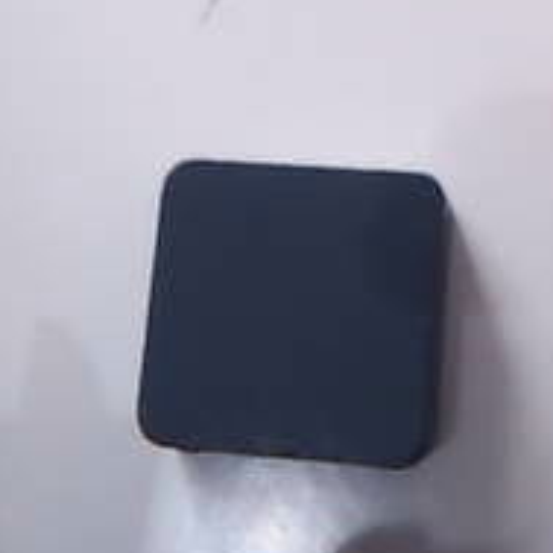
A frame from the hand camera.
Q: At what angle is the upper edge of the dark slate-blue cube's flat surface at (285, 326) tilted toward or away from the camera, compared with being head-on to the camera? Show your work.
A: Normal (right, down, forward): x=-0.17, y=-0.11, z=-0.98
Result: Away by 4 degrees
